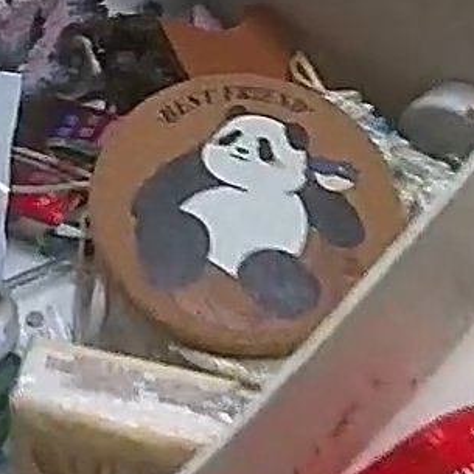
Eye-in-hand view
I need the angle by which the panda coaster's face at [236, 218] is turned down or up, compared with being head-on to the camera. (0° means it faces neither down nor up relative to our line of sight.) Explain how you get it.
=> Normal (right, down, forward): x=0.10, y=-0.47, z=-0.88
Result: up by 29°
